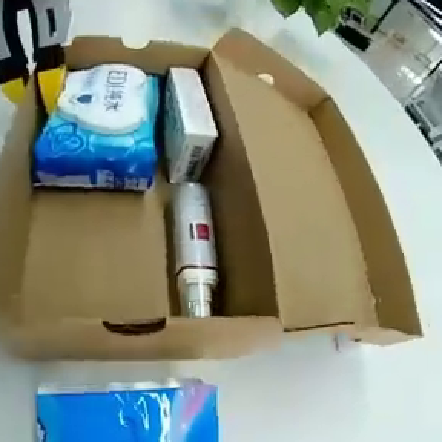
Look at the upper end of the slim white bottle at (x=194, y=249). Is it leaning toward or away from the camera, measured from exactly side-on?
away from the camera
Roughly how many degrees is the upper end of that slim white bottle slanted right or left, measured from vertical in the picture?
3 deg left
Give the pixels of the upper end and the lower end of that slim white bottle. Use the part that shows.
(x=190, y=182) and (x=197, y=317)
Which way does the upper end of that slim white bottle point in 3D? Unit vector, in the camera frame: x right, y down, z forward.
[-0.08, -0.86, 0.51]
